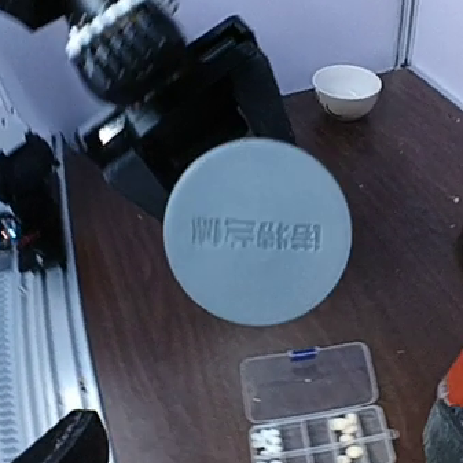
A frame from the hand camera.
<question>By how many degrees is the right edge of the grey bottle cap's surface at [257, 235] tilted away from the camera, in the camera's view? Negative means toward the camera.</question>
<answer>-3</answer>
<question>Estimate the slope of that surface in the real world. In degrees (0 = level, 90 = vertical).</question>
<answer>50°</answer>
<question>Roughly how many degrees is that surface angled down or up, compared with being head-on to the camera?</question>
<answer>8° down</answer>
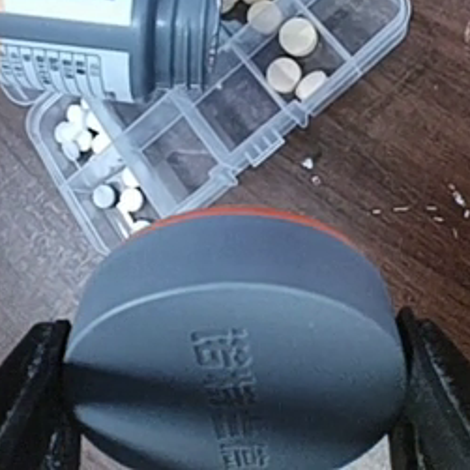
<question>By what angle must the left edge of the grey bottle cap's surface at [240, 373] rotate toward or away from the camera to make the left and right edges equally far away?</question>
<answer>turn it 1° away from the camera</answer>
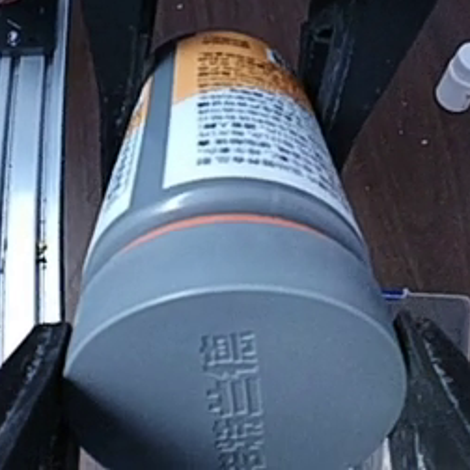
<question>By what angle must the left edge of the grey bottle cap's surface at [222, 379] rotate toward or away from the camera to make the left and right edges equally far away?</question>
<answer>turn it 5° away from the camera</answer>
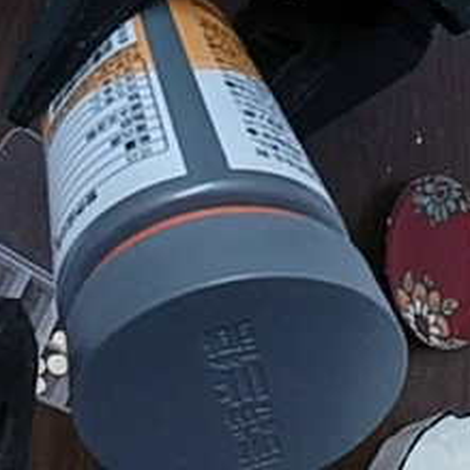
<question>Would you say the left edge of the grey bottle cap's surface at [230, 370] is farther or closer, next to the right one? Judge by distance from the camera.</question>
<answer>closer</answer>
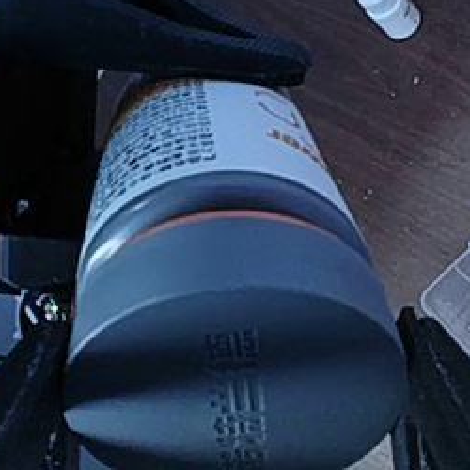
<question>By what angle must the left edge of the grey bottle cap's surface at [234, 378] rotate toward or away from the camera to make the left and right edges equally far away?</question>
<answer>turn it 4° away from the camera</answer>
